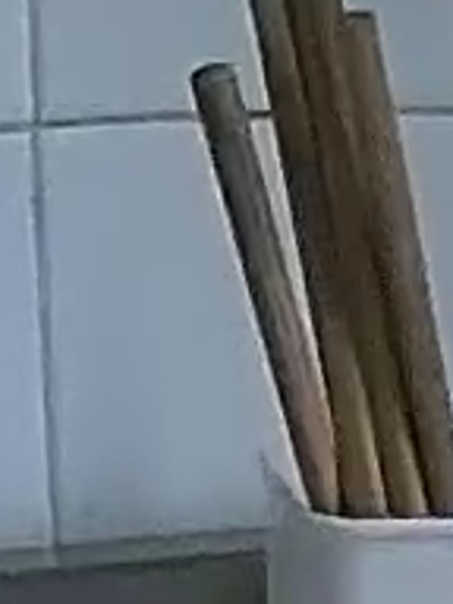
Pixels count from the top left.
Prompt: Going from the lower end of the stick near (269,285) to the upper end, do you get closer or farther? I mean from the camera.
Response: Closer.

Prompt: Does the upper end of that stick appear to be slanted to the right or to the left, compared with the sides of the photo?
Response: Left.

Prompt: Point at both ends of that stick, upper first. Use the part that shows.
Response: (210,61) and (328,512)

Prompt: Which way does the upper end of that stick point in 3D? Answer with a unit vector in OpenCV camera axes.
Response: x=-0.23, y=-0.85, z=-0.47

